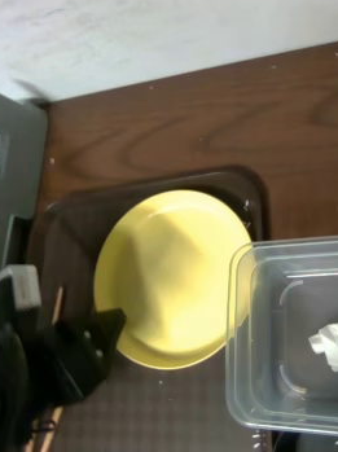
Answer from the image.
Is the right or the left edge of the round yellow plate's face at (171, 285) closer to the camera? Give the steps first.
Normal (right, down, forward): [-0.47, -0.26, -0.84]
Result: Right.
